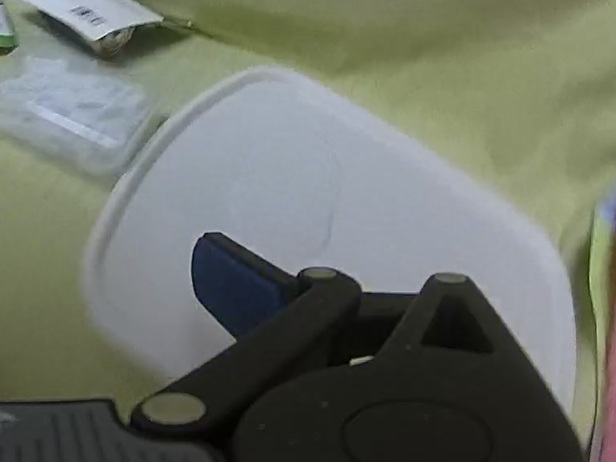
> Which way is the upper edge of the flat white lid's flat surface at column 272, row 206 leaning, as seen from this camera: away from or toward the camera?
Away
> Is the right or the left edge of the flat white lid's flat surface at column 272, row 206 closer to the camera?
Left
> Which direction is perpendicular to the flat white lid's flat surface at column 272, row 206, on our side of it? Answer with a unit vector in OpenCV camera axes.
[0.40, -0.58, -0.71]
